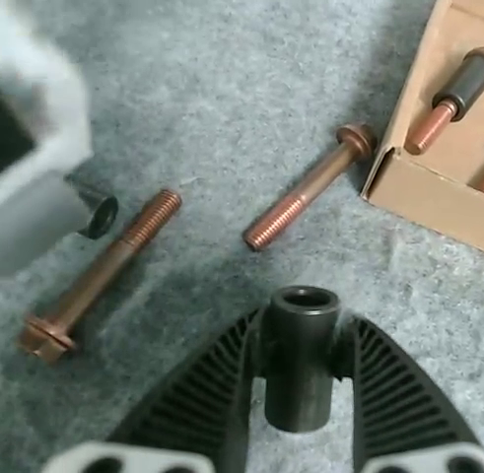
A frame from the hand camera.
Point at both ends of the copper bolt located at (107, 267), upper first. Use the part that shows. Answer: (174, 192) and (31, 354)
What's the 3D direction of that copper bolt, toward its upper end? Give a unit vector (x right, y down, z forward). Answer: [0.54, -0.75, 0.39]
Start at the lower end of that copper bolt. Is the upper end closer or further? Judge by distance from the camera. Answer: Further.
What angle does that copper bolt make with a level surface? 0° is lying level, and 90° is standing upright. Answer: 2 degrees.
